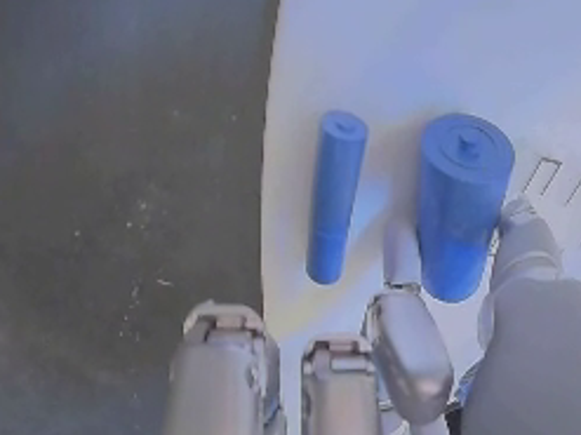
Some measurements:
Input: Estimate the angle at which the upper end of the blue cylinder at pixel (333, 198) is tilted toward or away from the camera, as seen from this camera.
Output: toward by 38°
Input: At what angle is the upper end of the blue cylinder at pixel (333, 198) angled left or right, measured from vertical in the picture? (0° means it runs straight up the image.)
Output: right by 7°
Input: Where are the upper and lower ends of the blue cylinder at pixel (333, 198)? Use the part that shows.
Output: (346, 112) and (324, 283)
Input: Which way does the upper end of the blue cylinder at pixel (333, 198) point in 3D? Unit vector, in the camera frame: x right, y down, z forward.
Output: [0.02, -0.78, -0.63]
